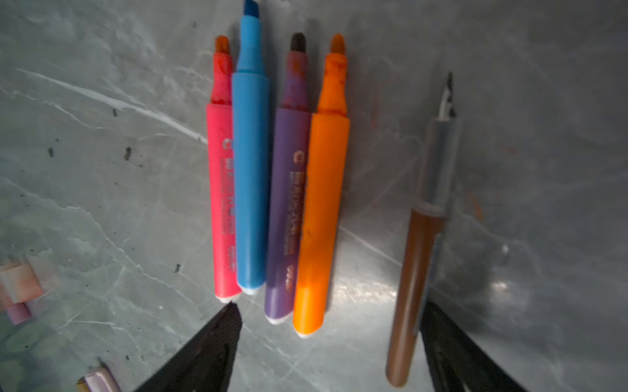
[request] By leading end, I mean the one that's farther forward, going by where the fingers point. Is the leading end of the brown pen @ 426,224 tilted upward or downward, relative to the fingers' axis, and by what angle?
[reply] 71° upward.
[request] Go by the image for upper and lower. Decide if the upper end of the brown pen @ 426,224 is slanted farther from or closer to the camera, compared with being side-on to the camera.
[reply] Closer to the camera.
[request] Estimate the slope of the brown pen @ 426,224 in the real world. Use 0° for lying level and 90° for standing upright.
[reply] 8°.
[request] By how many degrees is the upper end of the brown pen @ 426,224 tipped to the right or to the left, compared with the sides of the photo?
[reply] 11° to the right.
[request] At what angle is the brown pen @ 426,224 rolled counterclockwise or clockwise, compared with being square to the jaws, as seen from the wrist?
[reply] 8° clockwise.
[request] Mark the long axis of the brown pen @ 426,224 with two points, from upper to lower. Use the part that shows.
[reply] 455,72 and 394,386
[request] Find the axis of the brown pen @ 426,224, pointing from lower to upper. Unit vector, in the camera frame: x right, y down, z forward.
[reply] [0.13, -0.98, -0.17]
